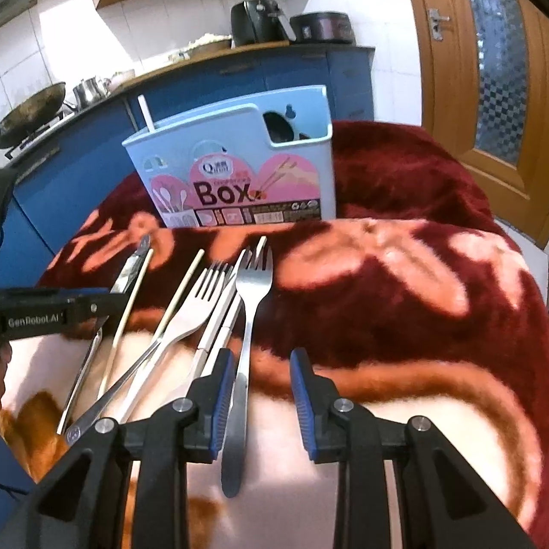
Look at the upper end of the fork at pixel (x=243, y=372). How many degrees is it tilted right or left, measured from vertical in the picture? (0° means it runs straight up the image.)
6° right
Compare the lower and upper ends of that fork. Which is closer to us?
the lower end
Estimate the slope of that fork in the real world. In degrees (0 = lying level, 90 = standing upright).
4°
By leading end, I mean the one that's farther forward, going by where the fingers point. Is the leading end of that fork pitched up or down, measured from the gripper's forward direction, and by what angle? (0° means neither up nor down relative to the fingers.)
40° up
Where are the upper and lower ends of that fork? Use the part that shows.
(x=257, y=245) and (x=229, y=497)
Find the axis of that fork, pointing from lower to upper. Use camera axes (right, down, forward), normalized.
x=0.05, y=-0.78, z=0.62
